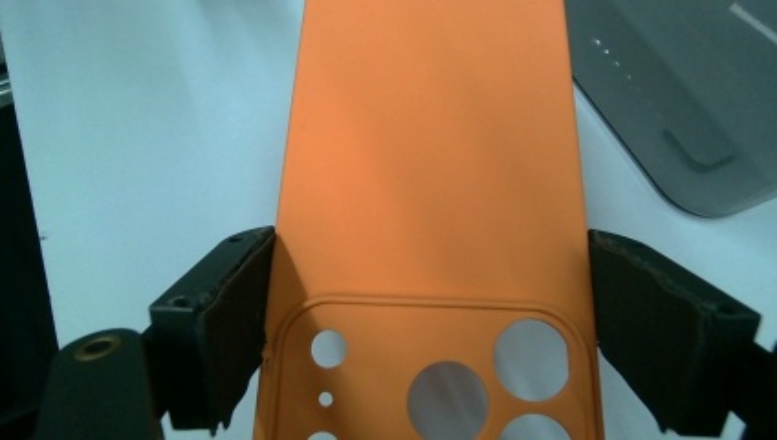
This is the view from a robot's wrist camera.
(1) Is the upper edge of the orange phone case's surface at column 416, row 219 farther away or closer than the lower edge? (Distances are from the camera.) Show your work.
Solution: Normal (right, down, forward): x=0.00, y=-0.28, z=-0.96
Result: farther away
